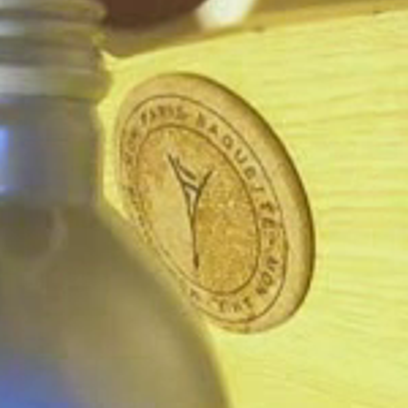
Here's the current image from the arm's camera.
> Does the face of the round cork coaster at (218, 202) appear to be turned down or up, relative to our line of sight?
down
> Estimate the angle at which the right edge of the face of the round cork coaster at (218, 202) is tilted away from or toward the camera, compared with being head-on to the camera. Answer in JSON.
{"direction": "toward", "degrees": 50}
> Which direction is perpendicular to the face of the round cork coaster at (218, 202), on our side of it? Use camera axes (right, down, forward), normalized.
(-0.74, 0.30, -0.60)
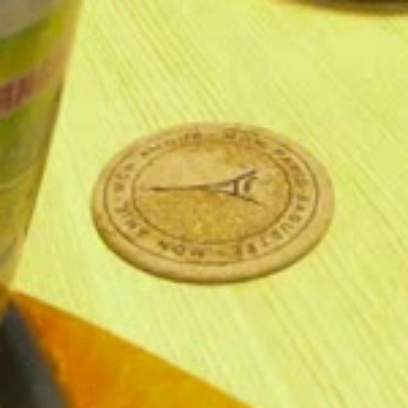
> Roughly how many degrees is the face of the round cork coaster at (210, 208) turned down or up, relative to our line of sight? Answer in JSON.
{"direction": "up", "degrees": 43}
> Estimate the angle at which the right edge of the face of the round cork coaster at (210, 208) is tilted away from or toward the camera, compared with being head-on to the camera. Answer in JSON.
{"direction": "away", "degrees": 7}
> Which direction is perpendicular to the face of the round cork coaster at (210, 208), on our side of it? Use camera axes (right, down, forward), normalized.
(0.08, -0.68, -0.73)
